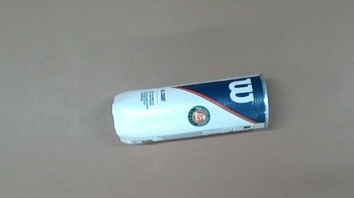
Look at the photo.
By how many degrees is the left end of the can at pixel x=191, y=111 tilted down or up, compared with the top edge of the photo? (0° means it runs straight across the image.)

Down by 8 degrees

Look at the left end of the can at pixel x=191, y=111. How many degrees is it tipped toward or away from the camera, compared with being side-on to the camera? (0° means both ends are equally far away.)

Away by 5 degrees

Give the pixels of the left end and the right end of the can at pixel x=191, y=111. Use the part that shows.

x=114, y=122 and x=268, y=100

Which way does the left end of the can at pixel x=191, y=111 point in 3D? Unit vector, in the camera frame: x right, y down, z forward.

(-0.98, 0.15, 0.11)

